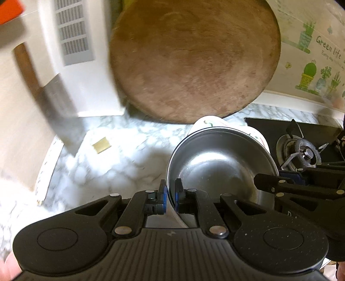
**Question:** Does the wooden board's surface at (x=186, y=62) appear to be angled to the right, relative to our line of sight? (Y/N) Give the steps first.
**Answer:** Normal (right, down, forward): x=0.13, y=0.79, z=-0.60
Result: Y

